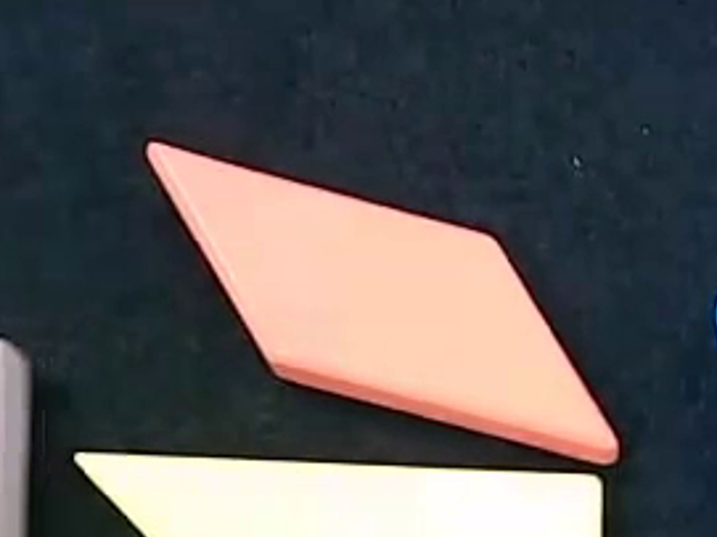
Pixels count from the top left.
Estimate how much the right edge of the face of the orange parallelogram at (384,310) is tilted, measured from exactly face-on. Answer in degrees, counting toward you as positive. 3
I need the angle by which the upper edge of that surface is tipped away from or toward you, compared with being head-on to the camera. 25° away from me
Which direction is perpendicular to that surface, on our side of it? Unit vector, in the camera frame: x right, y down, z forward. (-0.07, -0.45, -0.89)
